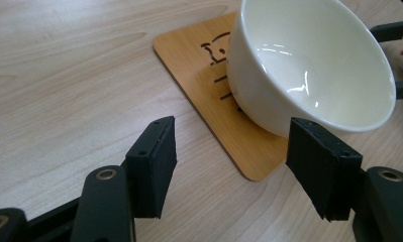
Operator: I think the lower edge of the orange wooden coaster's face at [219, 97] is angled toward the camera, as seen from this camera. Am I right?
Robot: Yes
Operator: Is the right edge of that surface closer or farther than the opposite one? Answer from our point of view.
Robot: Farther
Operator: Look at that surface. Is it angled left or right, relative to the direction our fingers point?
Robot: Right
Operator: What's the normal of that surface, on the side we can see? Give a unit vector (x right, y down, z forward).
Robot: [0.30, -0.38, -0.87]
